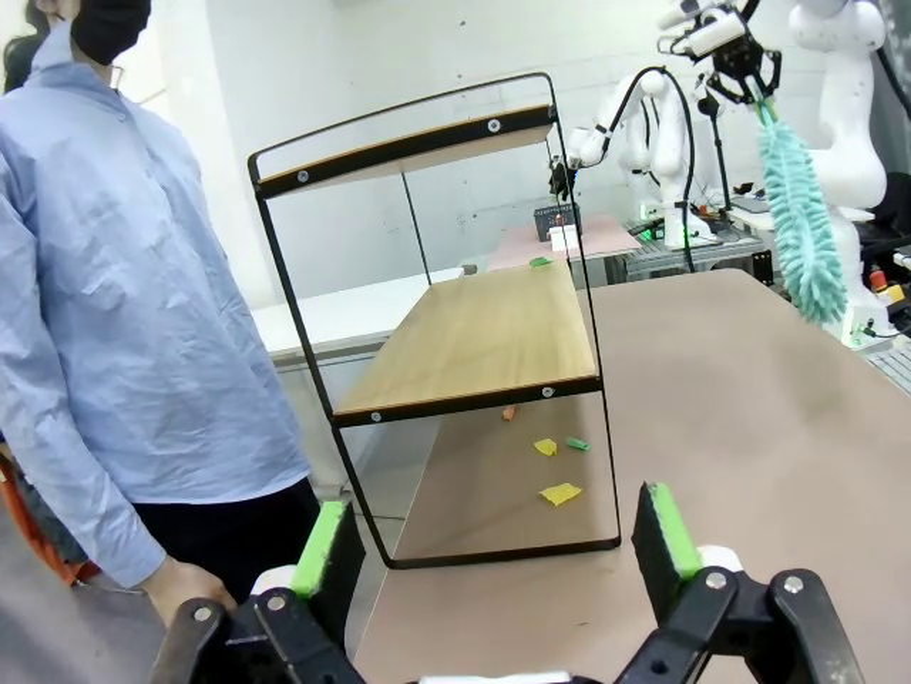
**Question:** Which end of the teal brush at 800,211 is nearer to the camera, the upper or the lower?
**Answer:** lower

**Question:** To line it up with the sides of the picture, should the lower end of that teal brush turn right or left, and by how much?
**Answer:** turn it left by 13°

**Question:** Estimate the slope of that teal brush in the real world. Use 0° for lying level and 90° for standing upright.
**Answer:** 39°

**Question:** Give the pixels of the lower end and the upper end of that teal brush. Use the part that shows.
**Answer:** 820,324 and 769,101

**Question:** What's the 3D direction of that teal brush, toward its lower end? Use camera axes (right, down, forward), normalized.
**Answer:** x=-0.21, y=0.88, z=-0.42

